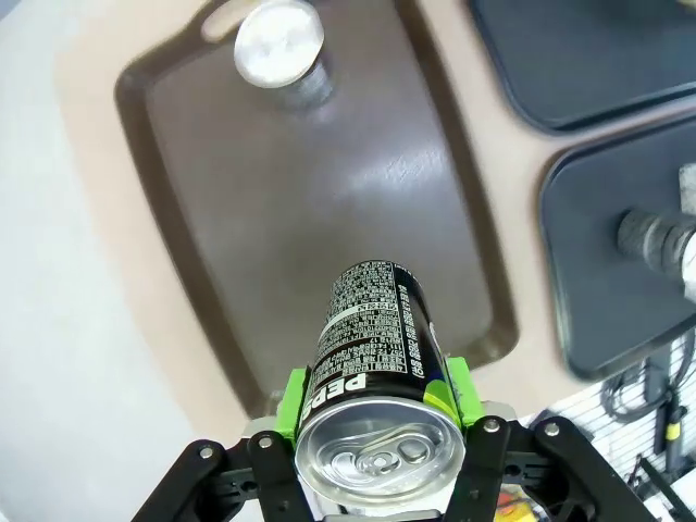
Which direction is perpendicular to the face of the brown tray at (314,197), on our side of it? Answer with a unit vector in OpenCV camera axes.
(-0.03, 0.25, -0.97)
